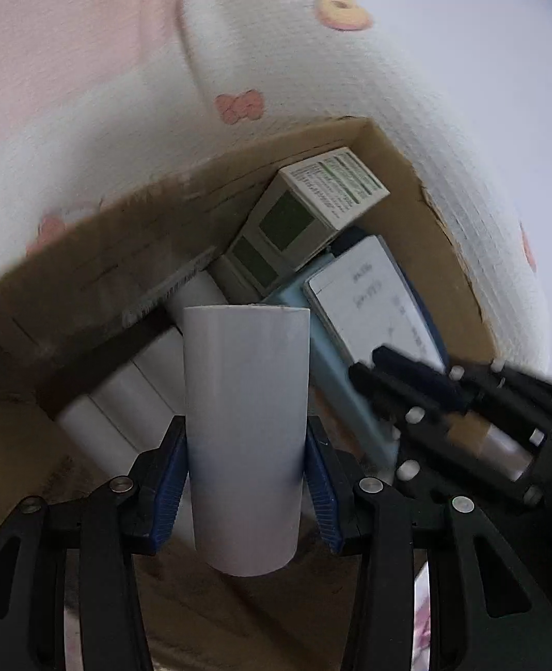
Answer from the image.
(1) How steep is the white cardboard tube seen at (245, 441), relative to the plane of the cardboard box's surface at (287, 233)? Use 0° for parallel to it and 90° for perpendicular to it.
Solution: 41°
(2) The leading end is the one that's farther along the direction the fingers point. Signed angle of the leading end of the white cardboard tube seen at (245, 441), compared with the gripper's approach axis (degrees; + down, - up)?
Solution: -73
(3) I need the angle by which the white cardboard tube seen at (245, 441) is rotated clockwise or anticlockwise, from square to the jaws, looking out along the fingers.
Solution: clockwise by 1°
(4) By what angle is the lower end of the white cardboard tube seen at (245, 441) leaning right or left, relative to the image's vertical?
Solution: left by 1°
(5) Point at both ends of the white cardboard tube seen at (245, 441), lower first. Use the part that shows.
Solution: (243, 575) and (247, 305)
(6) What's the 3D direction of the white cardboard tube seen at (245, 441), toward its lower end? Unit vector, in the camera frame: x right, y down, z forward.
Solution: [-0.02, 1.00, -0.05]
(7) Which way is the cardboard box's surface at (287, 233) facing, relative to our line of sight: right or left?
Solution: left
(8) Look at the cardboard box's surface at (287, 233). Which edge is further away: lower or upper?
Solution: lower
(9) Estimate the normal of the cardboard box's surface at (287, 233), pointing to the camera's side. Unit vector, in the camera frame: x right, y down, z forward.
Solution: [-0.54, 0.62, -0.57]
